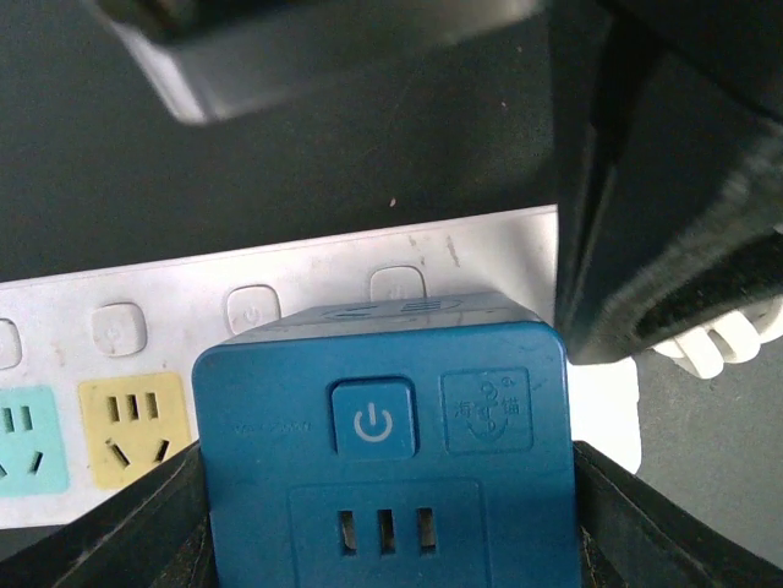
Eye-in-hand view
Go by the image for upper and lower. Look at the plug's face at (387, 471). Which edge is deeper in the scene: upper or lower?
Lower.

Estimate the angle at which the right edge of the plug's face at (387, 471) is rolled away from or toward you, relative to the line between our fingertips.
5 degrees toward.

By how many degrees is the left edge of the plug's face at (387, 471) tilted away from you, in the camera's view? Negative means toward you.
7

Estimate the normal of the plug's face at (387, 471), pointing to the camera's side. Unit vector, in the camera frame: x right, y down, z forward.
(-0.11, 0.07, -0.99)

